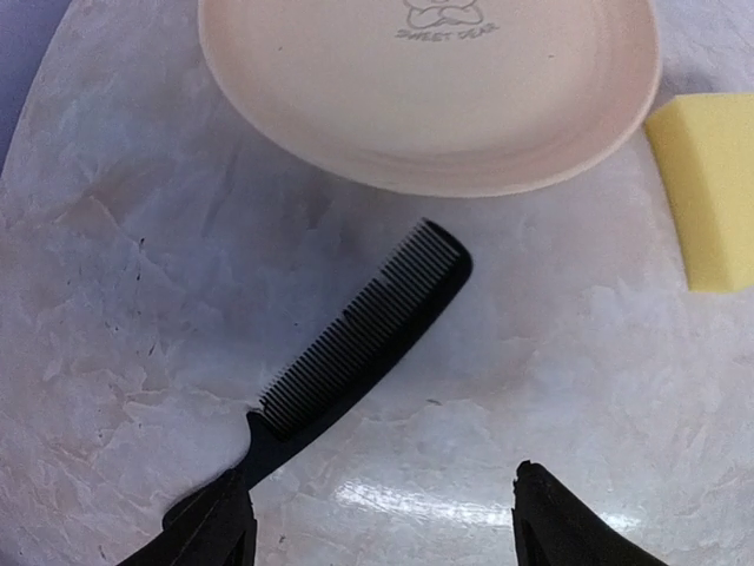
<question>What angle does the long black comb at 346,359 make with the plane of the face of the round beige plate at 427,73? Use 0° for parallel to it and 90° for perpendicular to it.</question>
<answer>0°</answer>
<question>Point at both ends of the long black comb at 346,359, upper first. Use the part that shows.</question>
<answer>454,238 and 236,478</answer>
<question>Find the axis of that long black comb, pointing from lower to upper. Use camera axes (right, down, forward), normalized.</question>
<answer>(0.67, -0.75, 0.00)</answer>
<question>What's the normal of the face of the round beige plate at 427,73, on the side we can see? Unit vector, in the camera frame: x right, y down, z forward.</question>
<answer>(-0.03, -0.02, -1.00)</answer>
